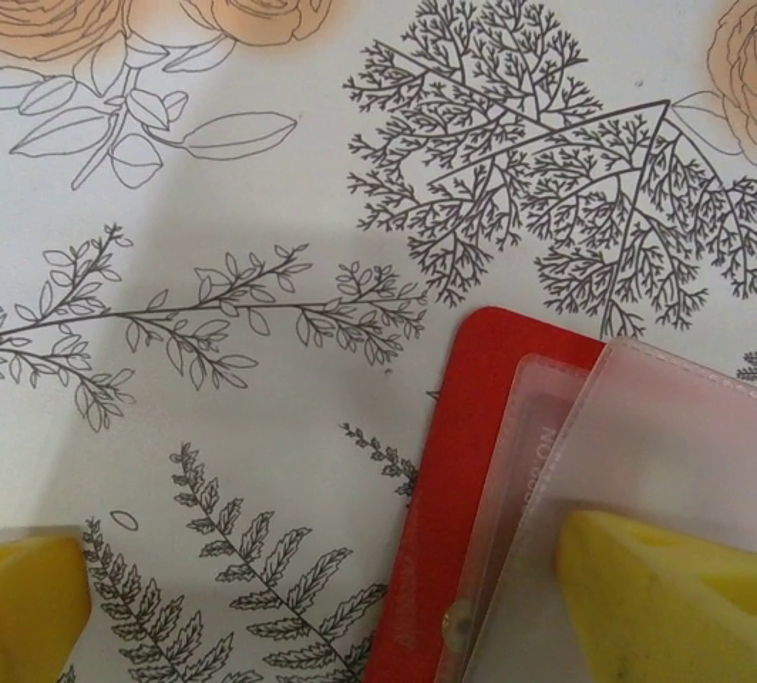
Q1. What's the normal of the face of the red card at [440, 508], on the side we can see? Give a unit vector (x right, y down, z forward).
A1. (0.10, -0.09, -0.99)

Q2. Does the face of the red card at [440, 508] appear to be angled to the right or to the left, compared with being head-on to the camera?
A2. right

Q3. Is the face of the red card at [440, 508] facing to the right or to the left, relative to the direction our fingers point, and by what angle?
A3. left by 1°

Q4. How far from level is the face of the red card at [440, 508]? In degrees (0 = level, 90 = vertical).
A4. 5°

